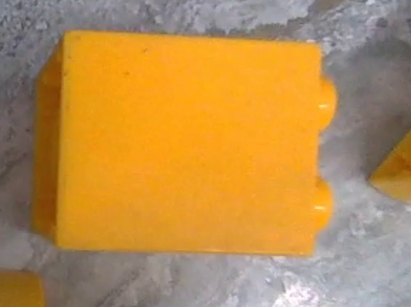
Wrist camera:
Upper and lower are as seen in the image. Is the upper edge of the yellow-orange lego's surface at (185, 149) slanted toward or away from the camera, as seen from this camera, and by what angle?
4° away
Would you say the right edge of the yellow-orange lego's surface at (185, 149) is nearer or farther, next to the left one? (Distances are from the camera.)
farther
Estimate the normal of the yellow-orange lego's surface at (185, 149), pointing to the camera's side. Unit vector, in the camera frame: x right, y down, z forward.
(0.41, -0.06, -0.91)
